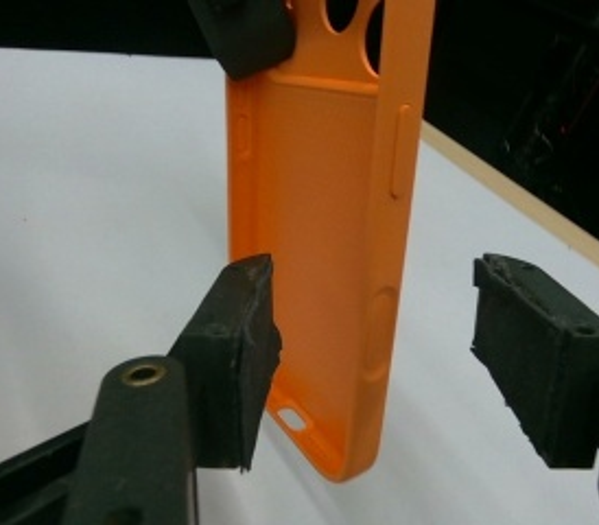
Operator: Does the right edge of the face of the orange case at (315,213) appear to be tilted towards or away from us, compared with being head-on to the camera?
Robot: Towards us
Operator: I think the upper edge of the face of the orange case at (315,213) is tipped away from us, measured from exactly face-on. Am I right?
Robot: No
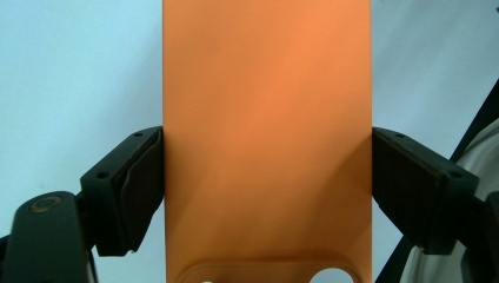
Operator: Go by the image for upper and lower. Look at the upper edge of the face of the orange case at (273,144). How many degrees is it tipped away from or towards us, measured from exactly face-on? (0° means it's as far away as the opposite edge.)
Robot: 2° towards us
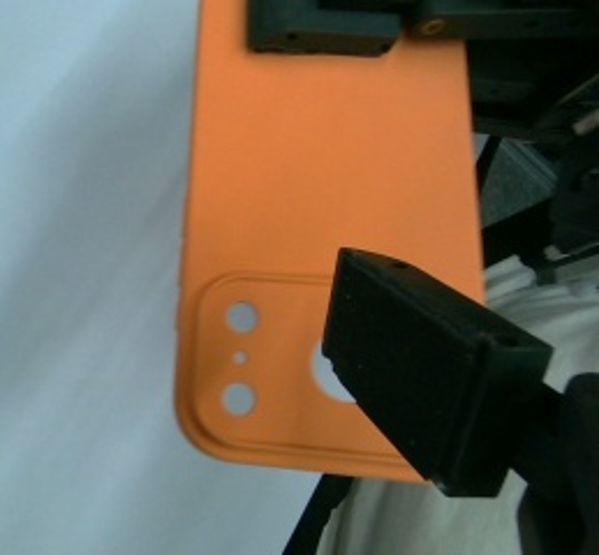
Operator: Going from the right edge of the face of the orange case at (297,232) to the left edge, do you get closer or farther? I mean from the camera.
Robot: Closer
